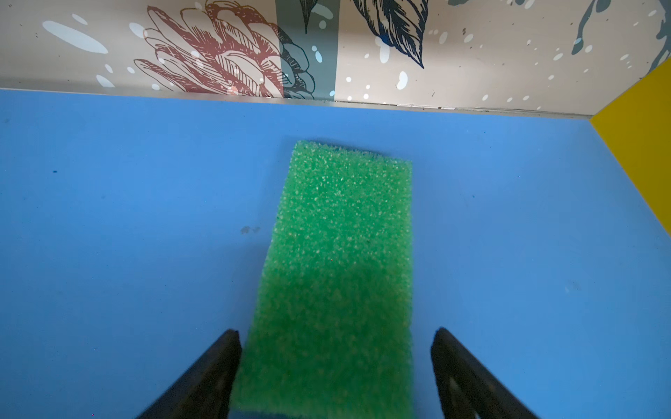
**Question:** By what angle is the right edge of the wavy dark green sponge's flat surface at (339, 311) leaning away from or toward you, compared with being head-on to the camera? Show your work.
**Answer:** Normal (right, down, forward): (0.12, -0.48, -0.87)
Result: away by 8 degrees

